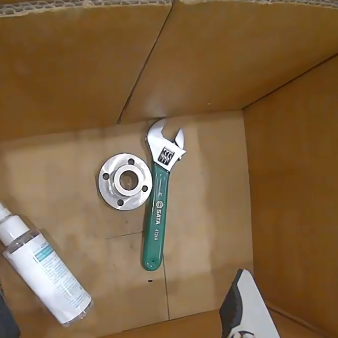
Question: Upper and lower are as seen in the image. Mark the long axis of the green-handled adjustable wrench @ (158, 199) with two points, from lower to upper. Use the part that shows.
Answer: (149, 270) and (168, 118)

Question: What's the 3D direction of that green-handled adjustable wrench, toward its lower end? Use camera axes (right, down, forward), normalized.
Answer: x=-0.10, y=0.99, z=-0.14

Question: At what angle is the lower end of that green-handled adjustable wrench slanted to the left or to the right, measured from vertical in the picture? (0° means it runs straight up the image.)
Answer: to the left by 7 degrees

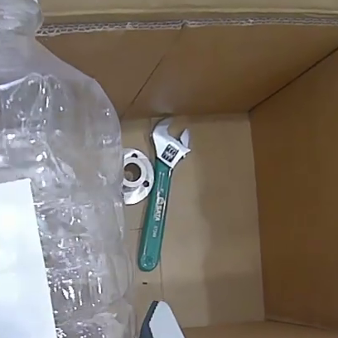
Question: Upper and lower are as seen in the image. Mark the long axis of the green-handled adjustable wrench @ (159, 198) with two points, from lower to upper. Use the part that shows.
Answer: (144, 270) and (176, 119)

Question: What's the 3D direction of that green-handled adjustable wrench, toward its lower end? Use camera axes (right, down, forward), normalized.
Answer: x=-0.16, y=0.94, z=-0.30

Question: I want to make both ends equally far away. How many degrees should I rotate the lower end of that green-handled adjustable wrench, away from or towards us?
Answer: turn it away from us by 14 degrees

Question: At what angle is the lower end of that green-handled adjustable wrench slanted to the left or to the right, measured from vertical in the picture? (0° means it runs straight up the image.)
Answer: to the left by 12 degrees

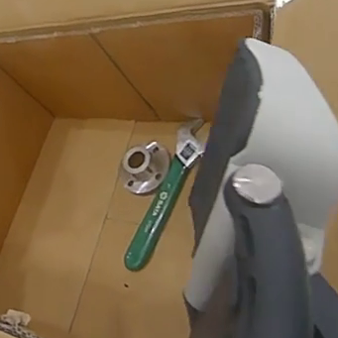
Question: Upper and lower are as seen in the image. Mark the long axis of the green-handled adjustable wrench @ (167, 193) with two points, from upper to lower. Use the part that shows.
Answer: (201, 120) and (130, 270)

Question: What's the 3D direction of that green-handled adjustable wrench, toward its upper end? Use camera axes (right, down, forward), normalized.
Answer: x=0.43, y=-0.89, z=0.16

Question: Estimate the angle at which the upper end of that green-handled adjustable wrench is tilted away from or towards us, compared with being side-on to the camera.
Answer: away from us by 7 degrees

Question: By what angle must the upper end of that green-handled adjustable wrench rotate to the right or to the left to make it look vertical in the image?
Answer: turn it to the left by 25 degrees

